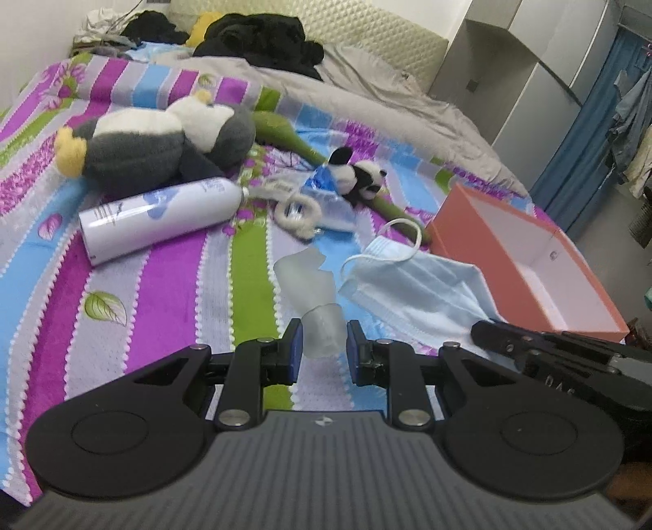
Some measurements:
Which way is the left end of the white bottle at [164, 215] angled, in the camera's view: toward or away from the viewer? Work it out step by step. Ends: left [84, 242]; right [247, 192]
Axis, right to left (right, down, forward): x=-0.61, y=0.34, z=-0.72
Result: Toward
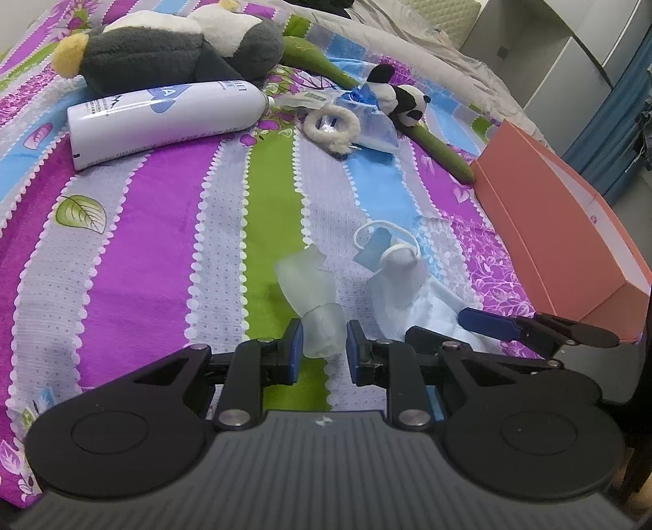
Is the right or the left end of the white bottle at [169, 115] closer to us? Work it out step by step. Ends: right [273, 99]; left [70, 144]
Axis, left to right (right, down, forward): x=0.66, y=-0.41, z=0.63
Result: Left
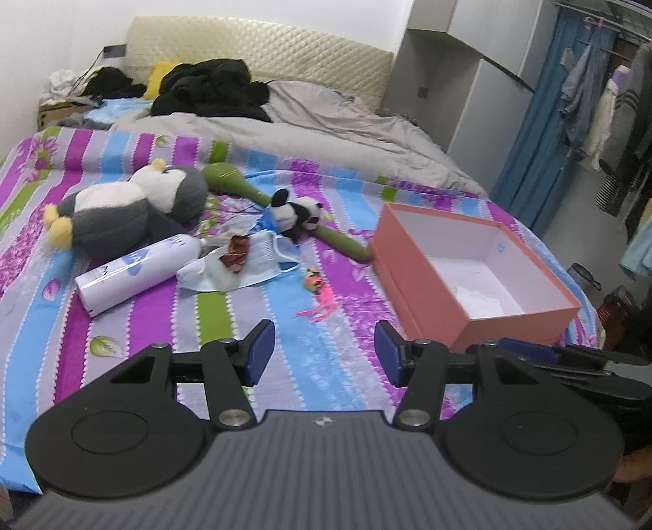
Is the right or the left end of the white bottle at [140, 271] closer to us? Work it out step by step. Ends: right [201, 241]; left [81, 302]
Axis, left to right (right, down, forward): x=0.52, y=-0.40, z=0.75
Result: Left
